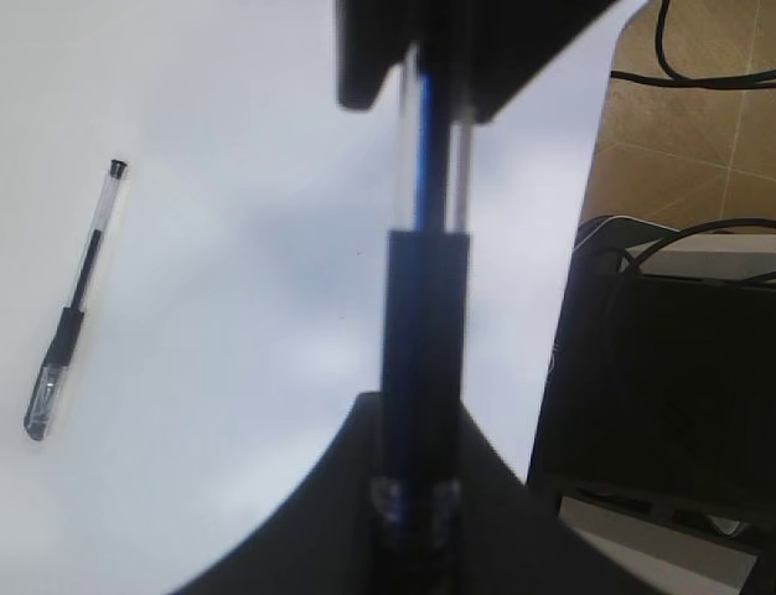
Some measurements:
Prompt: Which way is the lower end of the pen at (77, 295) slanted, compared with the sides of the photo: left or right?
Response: Left.

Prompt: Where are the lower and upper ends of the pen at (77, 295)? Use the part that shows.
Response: (32, 440) and (119, 160)

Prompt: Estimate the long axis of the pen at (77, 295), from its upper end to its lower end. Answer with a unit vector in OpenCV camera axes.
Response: x=-0.19, y=0.97, z=-0.17

